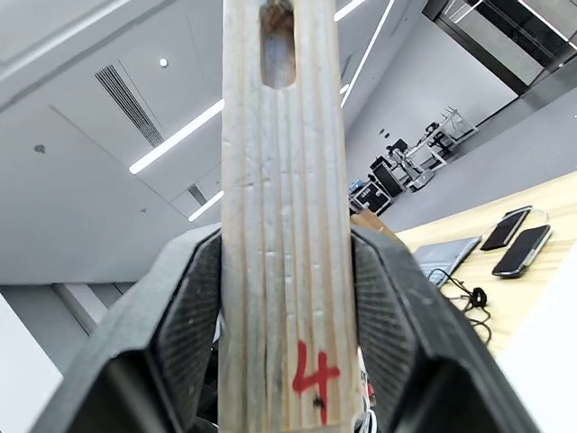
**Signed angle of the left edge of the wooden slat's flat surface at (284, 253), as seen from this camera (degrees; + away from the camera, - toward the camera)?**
2

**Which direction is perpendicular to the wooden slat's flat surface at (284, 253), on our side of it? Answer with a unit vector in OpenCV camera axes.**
[-0.02, -0.17, -0.99]

